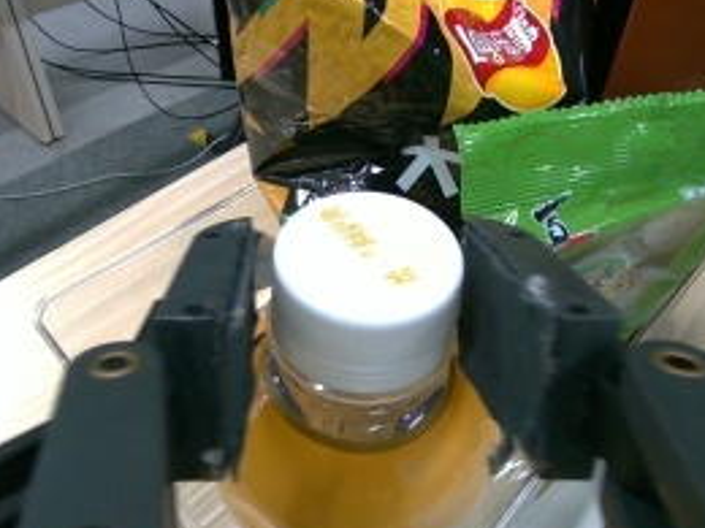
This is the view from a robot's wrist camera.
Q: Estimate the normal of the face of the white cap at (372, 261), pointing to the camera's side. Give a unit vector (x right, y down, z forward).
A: x=0.12, y=-0.66, z=-0.75
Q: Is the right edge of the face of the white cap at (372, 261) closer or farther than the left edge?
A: farther
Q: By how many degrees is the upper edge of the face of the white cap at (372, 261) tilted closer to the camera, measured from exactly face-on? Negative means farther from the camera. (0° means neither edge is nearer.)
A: -42
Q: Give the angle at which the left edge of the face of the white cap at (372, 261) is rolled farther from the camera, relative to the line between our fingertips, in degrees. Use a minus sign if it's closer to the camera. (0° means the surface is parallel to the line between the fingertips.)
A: -4
